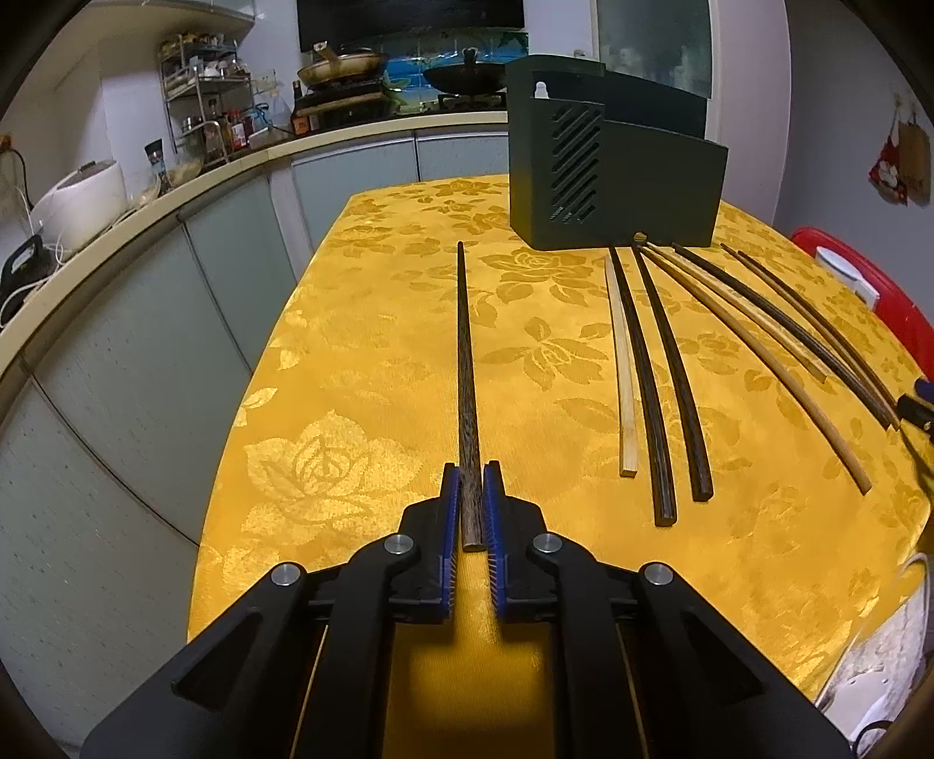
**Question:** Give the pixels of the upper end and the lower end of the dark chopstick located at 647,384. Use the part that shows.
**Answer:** 611,246 and 665,526

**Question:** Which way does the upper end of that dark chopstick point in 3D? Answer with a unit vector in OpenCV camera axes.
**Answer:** [0.22, -0.68, 0.70]

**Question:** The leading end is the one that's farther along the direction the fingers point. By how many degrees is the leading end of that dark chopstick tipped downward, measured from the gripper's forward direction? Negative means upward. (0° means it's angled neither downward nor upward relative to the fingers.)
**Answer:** -30

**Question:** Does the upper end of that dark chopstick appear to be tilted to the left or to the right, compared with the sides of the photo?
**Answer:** left

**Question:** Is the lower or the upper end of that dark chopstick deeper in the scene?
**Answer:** upper

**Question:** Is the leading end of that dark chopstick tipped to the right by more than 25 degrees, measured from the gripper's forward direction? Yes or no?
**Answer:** no

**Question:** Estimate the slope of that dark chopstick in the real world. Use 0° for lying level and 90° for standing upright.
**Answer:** 0 degrees

